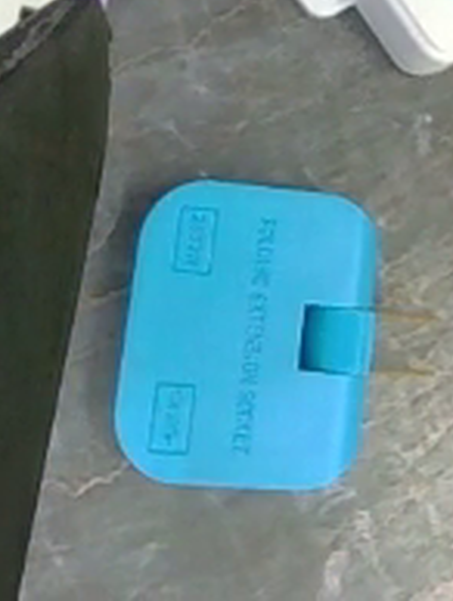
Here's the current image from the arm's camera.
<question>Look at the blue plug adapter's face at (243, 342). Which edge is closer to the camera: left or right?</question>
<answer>The left edge</answer>
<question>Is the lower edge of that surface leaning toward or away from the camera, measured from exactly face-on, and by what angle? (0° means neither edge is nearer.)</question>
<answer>Away from the camera by 4°</answer>
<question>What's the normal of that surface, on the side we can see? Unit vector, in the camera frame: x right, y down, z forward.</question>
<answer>x=0.14, y=0.04, z=-0.99</answer>
